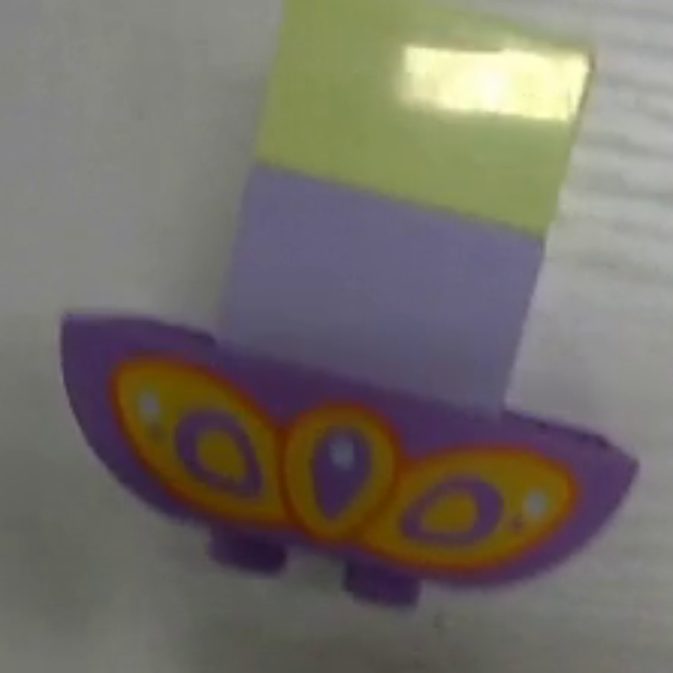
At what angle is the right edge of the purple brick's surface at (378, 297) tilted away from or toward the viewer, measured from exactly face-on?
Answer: Toward by 2°.
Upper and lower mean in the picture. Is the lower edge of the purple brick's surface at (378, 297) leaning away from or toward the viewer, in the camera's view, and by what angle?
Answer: Toward by 1°.
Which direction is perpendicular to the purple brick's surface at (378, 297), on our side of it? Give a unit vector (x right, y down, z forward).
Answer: x=-0.07, y=0.01, z=-1.00
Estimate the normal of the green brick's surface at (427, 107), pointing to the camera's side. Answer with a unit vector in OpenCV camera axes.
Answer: x=-0.07, y=-0.01, z=-1.00
